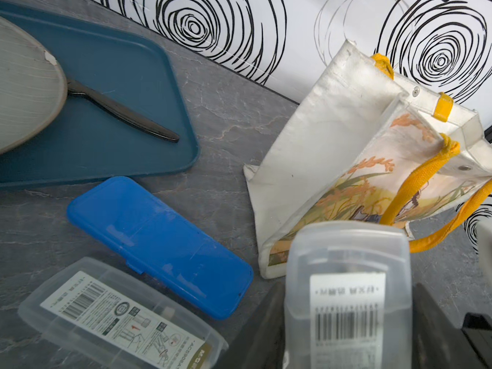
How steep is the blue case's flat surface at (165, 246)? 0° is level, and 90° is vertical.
7°
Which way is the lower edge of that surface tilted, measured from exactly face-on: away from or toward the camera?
Toward
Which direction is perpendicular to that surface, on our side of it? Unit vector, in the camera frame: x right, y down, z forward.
x=0.31, y=-0.49, z=-0.82
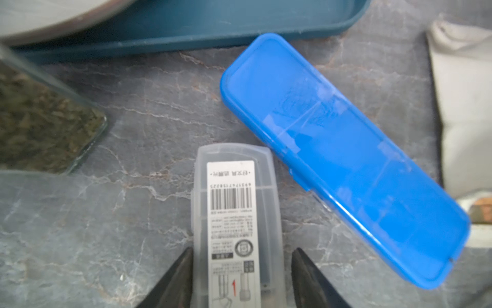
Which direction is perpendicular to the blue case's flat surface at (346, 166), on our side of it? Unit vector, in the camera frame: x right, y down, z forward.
x=0.08, y=-0.13, z=-0.99
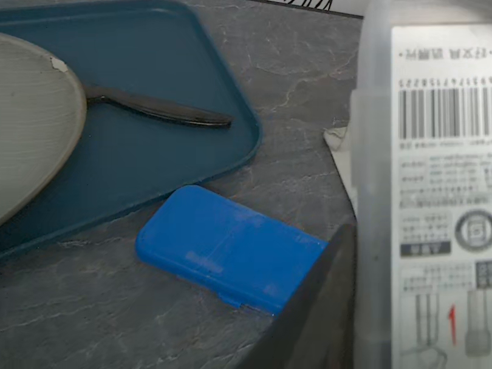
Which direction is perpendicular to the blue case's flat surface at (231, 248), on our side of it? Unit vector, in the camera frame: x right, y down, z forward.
x=0.09, y=-0.57, z=-0.82
